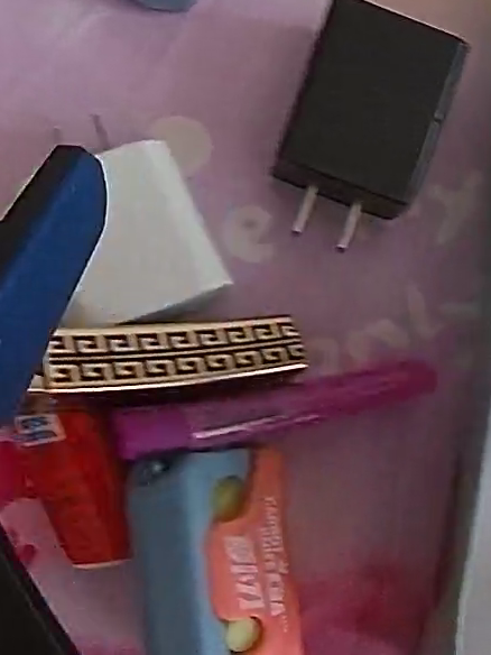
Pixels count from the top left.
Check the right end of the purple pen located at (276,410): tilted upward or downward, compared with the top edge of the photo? Up.
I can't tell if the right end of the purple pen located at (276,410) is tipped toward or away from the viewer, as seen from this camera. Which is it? Away.
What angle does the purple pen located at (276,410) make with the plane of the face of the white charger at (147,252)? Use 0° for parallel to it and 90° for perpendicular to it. 11 deg.
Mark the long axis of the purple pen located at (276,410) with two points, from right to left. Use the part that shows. (434,367) and (114,439)
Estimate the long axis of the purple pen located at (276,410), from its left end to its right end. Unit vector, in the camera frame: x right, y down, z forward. x=0.91, y=-0.17, z=0.38
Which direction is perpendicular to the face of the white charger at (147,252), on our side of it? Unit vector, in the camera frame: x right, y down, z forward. x=0.15, y=-0.16, z=-0.97
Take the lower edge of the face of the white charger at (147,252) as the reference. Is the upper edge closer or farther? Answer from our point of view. Farther.
